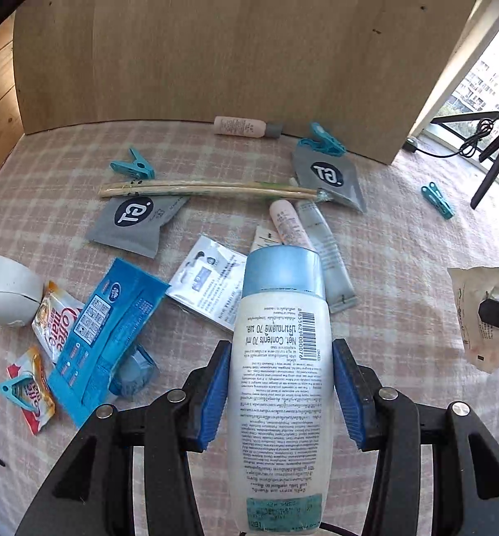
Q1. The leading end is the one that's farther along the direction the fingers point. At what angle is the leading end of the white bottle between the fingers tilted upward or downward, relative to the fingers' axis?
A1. 46° upward

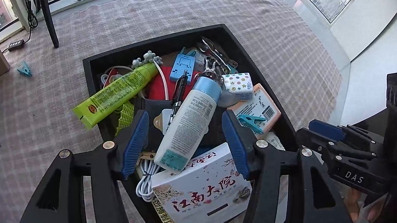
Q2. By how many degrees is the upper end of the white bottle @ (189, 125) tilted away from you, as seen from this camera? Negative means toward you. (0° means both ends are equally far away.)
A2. 19

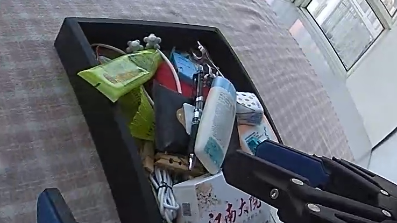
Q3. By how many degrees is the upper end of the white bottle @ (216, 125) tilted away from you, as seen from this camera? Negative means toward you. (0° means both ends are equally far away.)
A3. 50

